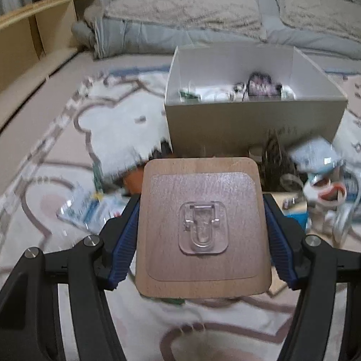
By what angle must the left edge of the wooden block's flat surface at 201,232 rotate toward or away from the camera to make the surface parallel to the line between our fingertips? Turn it 2 degrees toward the camera.
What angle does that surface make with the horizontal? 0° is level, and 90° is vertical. 12 degrees.
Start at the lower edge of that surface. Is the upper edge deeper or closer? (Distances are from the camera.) Deeper.
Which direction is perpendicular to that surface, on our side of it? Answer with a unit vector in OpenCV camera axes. x=-0.09, y=-0.41, z=-0.91
